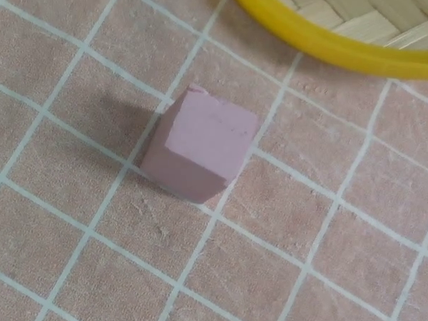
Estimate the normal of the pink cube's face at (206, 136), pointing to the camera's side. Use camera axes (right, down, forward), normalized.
(0.41, -0.34, -0.85)
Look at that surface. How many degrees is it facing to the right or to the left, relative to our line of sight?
Right by 25 degrees
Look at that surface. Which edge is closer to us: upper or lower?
Lower
